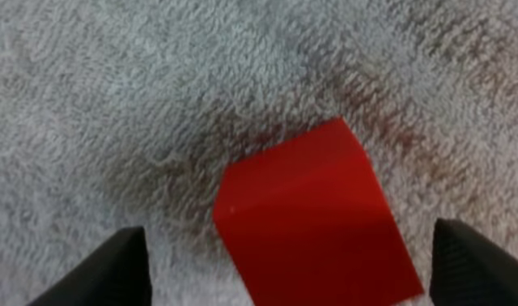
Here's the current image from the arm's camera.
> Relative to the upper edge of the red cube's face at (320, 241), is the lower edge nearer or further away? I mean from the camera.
further away
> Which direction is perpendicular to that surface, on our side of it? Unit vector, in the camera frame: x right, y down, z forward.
x=-0.05, y=0.30, z=-0.95
